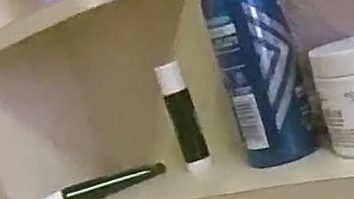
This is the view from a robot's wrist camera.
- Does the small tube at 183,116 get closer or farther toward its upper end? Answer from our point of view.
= Closer.
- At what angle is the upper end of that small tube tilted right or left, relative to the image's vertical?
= Left by 19 degrees.
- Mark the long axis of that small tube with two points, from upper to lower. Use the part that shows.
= 164,63 and 201,170
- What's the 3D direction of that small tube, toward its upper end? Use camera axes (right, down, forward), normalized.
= x=-0.33, y=-0.93, z=-0.16
